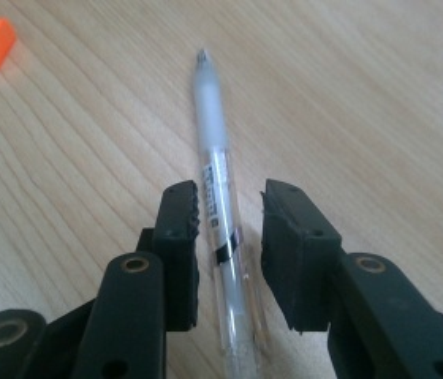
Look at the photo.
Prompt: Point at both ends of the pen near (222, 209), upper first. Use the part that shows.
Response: (203, 51) and (242, 378)

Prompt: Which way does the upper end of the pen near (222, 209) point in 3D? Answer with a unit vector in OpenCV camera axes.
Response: (-0.11, -0.92, 0.39)

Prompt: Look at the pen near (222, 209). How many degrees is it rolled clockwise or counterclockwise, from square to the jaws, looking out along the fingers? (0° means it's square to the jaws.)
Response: CCW by 7°

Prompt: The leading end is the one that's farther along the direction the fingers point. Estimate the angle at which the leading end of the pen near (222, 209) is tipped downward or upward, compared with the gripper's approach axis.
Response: Up by 49°

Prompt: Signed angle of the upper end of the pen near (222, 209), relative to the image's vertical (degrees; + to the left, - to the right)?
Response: 7

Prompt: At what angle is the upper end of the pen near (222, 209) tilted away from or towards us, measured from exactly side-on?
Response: Away by 24°

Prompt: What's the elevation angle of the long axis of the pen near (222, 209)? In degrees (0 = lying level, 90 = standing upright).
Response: 1°

